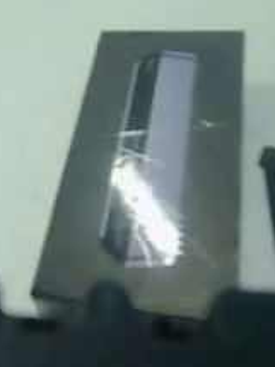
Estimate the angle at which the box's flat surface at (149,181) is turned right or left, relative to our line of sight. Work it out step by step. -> Normal (right, down, forward): (-0.06, -0.60, -0.80)
Result: 3 deg left
